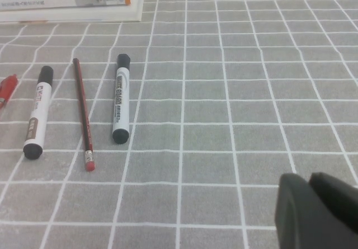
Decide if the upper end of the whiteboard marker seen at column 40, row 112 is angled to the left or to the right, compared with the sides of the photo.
To the right
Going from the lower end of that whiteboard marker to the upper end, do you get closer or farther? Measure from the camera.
Farther
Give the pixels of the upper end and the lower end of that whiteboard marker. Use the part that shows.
column 47, row 66 and column 32, row 159
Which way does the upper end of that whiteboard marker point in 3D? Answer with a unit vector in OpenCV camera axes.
[-0.20, -0.63, 0.75]
